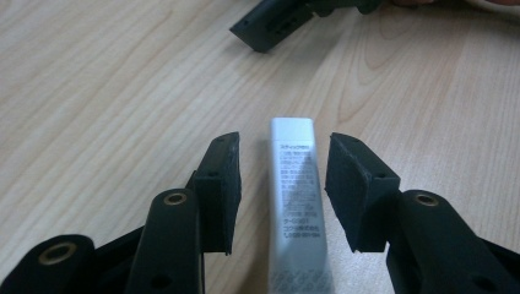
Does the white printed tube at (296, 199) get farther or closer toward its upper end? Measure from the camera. Farther.
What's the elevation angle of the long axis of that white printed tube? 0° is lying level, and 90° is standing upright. 1 deg.
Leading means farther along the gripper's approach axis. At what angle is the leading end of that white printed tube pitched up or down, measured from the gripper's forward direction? Up by 45 deg.
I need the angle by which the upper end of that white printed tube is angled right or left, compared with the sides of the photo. Left by 4 deg.
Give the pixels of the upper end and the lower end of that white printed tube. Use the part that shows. (290, 117) and (302, 293)
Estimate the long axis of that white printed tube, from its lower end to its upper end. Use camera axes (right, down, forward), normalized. x=-0.01, y=-0.89, z=0.46
